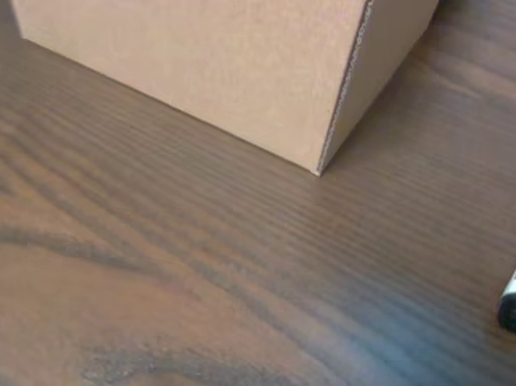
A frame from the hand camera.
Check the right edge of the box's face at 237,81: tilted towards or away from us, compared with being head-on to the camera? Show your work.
Normal (right, down, forward): x=-0.51, y=0.66, z=-0.55
Result: Towards

